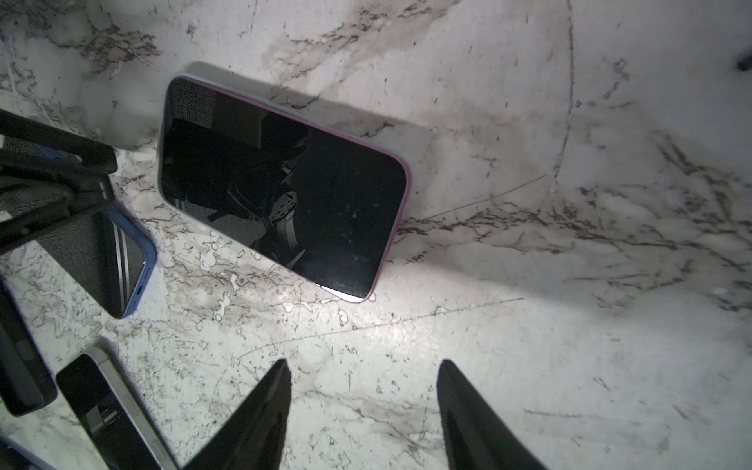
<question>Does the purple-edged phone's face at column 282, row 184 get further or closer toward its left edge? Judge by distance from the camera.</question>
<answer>further</answer>
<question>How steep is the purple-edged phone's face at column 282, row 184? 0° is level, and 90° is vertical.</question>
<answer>3 deg</answer>
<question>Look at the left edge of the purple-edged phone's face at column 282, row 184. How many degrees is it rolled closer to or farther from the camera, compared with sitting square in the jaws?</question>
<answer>farther from the camera by 19 deg</answer>
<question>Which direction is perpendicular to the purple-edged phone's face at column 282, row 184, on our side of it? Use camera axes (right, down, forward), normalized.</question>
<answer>x=-0.28, y=0.22, z=-0.94</answer>
